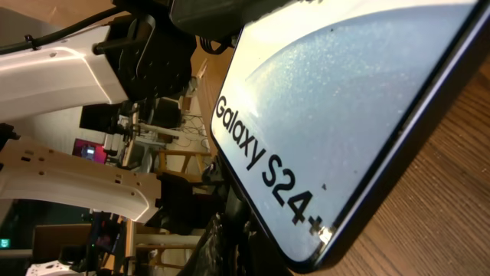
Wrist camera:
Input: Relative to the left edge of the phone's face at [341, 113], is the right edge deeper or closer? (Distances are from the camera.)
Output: Closer.
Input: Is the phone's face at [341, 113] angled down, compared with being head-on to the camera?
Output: No.
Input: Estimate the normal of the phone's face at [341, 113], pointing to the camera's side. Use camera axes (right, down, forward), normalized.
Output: (-0.83, -0.16, -0.53)
